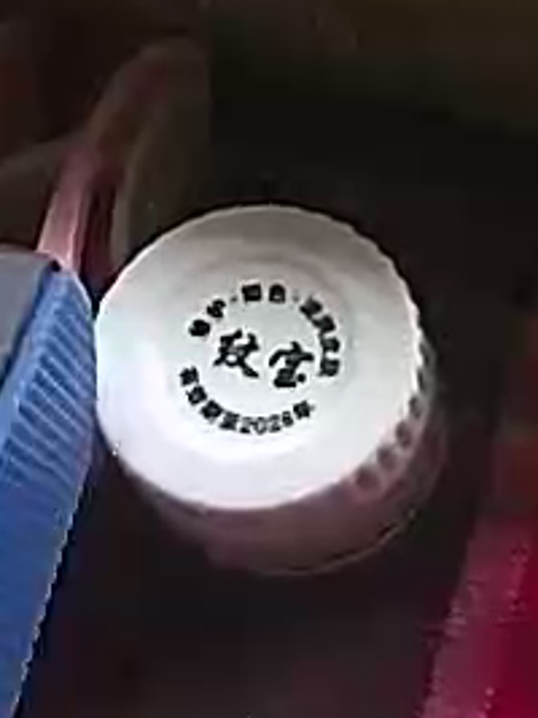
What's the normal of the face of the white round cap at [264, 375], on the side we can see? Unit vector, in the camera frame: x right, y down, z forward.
[-0.19, -0.39, -0.90]
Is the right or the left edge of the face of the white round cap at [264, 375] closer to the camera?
Right.
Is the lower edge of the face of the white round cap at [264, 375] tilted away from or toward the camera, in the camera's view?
Toward.
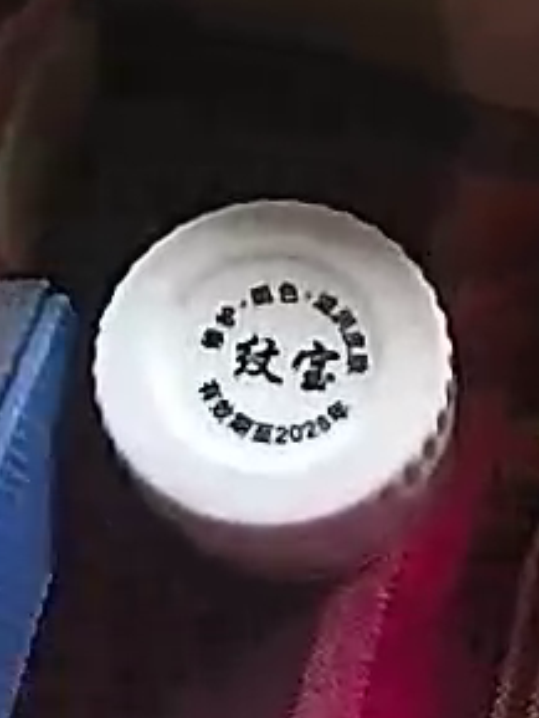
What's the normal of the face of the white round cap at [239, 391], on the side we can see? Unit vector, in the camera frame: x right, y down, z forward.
[-0.10, -0.31, -0.94]
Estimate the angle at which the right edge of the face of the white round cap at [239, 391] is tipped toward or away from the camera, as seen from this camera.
7 degrees toward.
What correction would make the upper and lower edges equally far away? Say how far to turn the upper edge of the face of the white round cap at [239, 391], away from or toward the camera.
Turn it 17 degrees toward the camera.
